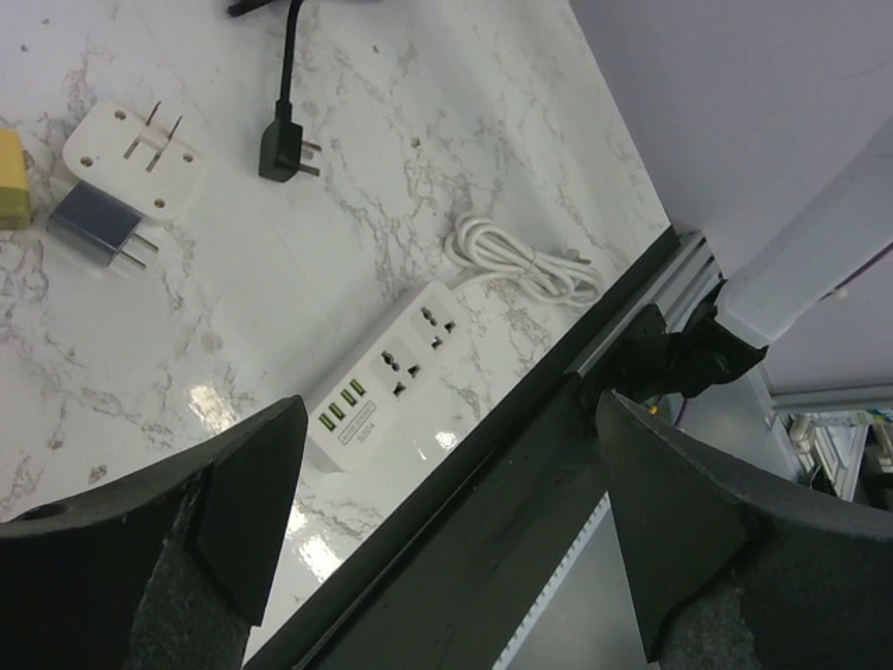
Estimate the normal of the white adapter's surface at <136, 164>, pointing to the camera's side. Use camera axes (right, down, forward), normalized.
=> [0.62, -0.18, -0.76]
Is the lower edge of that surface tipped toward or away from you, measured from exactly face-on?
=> Toward.
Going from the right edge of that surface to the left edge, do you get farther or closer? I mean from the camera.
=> Closer.
